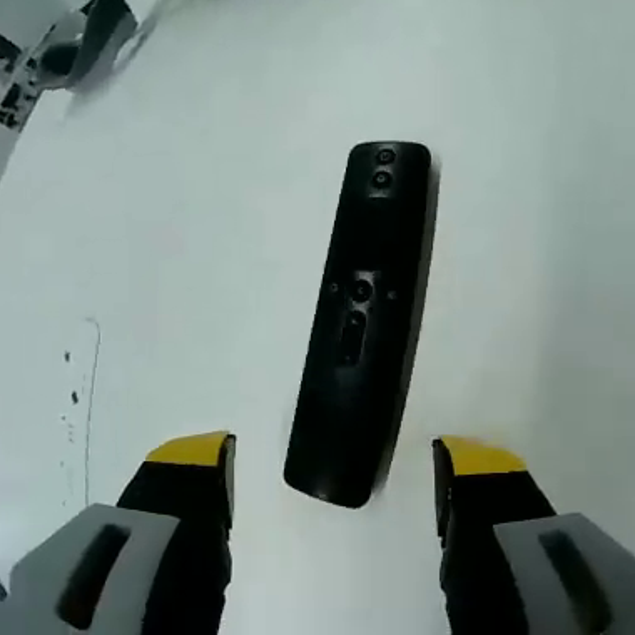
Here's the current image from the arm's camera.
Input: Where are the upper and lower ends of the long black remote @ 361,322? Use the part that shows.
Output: 390,139 and 325,502
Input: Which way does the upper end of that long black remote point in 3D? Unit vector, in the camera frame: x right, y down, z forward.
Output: (0.19, -0.98, 0.04)
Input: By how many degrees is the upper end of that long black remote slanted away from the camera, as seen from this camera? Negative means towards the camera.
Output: 4
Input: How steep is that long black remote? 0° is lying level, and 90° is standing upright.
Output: 0°
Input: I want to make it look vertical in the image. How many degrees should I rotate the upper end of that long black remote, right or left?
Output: Turn it left by 10°
